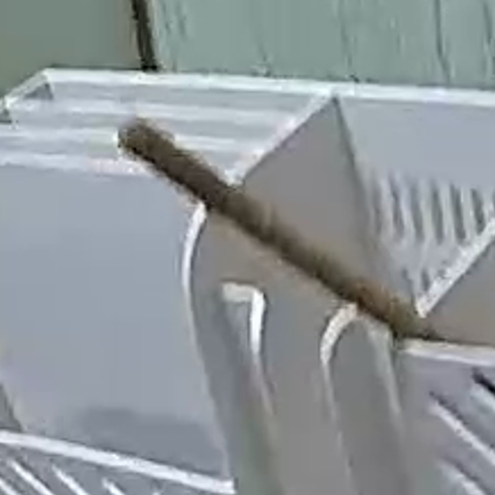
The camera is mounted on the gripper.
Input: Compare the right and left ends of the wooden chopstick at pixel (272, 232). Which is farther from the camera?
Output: Right
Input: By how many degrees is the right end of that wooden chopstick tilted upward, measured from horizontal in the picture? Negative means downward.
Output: -34
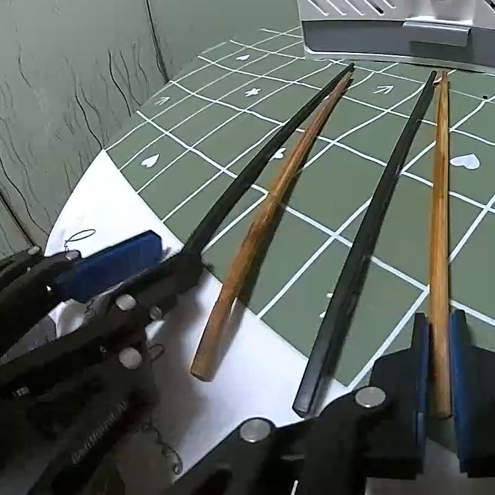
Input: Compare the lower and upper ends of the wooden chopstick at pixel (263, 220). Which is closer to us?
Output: Lower
